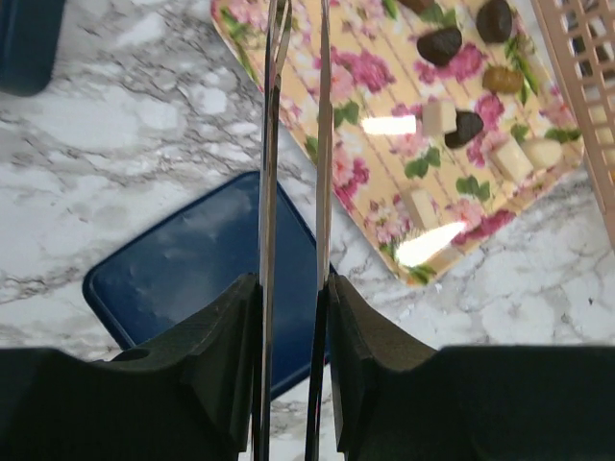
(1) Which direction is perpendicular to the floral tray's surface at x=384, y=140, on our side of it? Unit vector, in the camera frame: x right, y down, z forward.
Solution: (0.13, 0.16, -0.98)
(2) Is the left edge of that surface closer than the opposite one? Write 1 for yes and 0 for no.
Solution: 1
